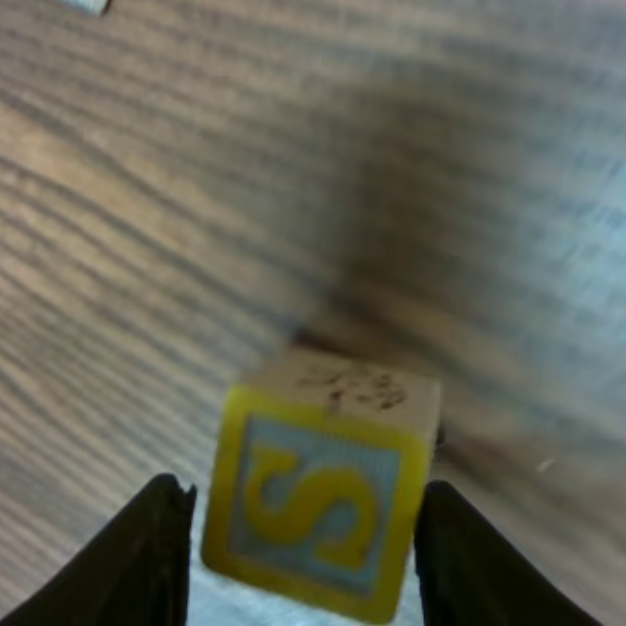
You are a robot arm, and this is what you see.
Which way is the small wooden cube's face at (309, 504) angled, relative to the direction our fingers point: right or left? Left
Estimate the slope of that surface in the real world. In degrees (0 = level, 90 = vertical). 11°
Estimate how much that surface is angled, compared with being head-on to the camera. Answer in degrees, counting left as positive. 11
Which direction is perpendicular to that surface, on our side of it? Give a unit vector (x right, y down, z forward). [-0.19, -0.06, -0.98]
